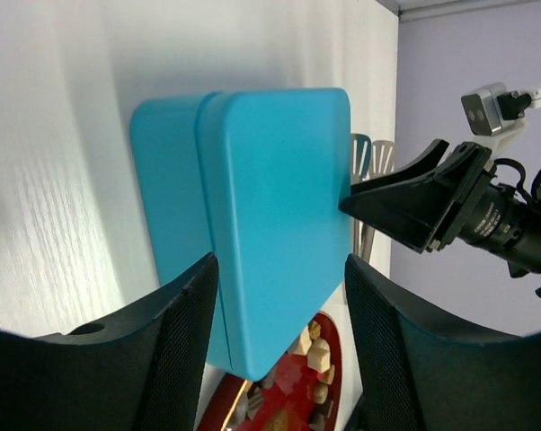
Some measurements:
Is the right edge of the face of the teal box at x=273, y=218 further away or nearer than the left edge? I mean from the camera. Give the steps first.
Normal (right, down, forward): x=0.84, y=0.12, z=-0.53
Result: further away
